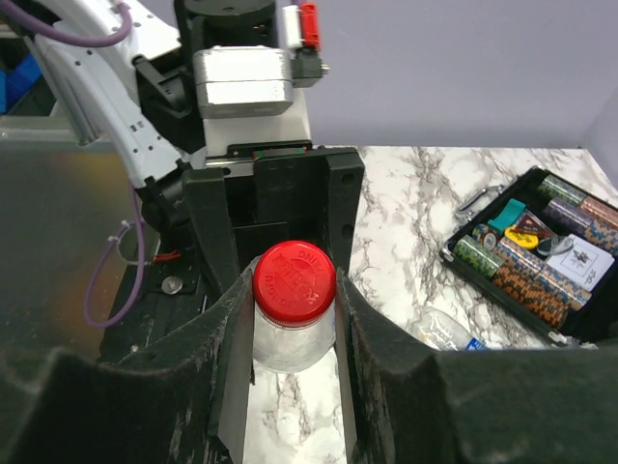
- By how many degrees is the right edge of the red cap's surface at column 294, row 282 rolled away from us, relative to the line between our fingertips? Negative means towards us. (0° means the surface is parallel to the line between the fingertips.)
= 4
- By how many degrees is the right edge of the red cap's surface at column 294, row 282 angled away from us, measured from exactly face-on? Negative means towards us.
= 2
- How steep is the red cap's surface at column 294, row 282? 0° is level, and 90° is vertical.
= 16 deg
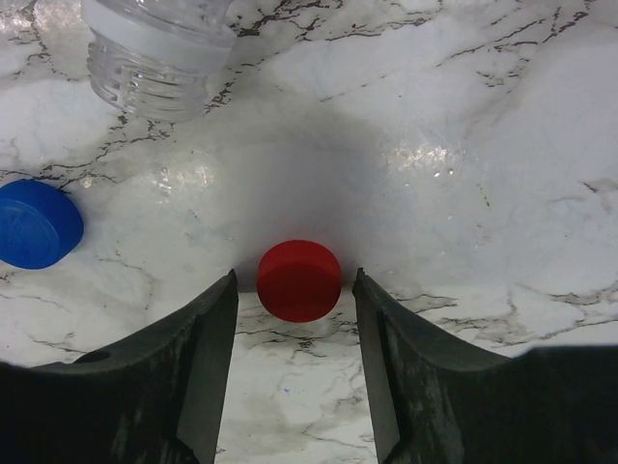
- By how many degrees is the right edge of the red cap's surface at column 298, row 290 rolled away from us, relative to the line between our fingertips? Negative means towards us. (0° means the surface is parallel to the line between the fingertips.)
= 0
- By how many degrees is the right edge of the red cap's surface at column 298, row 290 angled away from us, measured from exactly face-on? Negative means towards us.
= -1
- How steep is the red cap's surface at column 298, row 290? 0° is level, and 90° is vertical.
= 5 deg
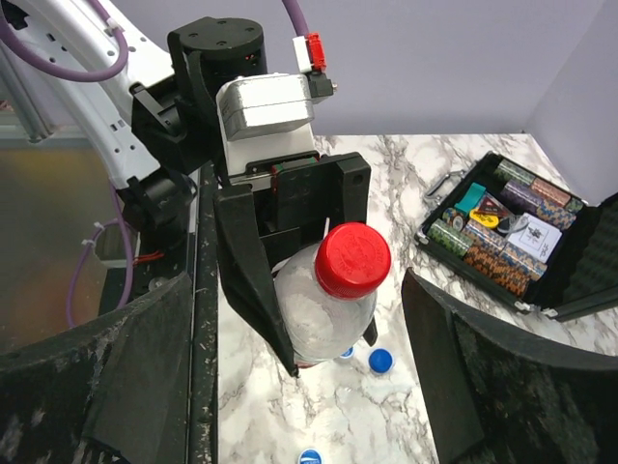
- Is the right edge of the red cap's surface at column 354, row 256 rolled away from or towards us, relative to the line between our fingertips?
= away from us
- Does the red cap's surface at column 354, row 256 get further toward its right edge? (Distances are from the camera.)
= yes
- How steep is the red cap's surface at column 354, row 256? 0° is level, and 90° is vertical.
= 17 deg
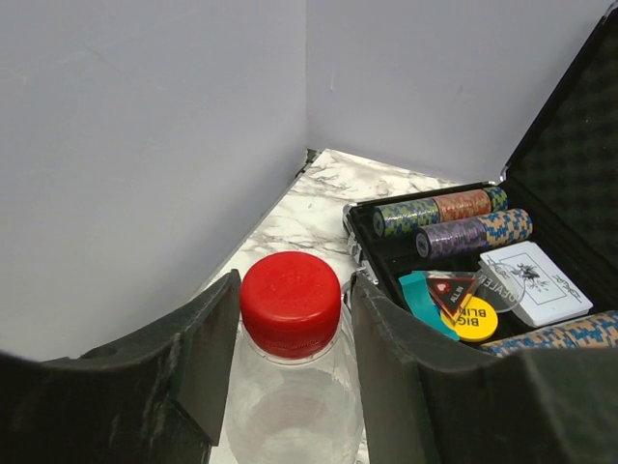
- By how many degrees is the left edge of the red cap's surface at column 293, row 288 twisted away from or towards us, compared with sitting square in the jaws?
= 0 deg
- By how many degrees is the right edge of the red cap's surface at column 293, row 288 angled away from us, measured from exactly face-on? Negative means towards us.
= -3
